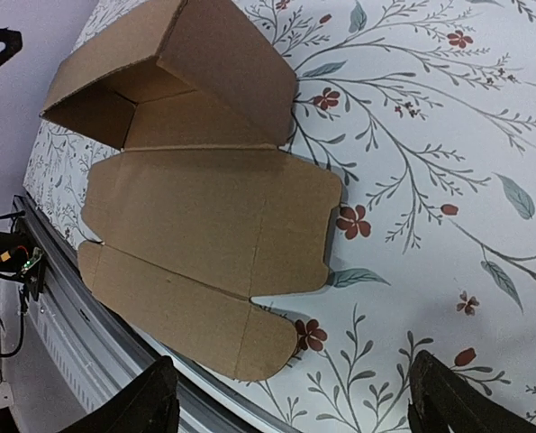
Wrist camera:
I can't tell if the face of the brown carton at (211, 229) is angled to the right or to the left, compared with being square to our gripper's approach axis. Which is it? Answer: To the left
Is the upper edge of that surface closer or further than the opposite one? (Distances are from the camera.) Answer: Further
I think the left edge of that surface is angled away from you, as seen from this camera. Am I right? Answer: Yes
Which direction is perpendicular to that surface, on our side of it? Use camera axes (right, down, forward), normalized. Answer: [-0.51, -0.16, -0.85]
